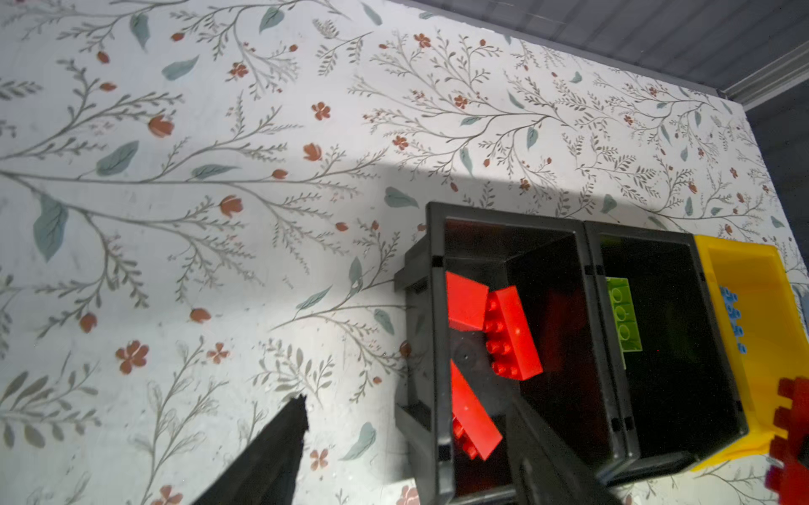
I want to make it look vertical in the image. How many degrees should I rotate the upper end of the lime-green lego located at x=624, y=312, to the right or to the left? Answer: turn it right by 13 degrees
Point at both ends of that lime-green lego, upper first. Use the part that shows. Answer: x=615, y=276 and x=633, y=352
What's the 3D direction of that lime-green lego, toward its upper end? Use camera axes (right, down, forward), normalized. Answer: [-0.06, -0.97, 0.25]
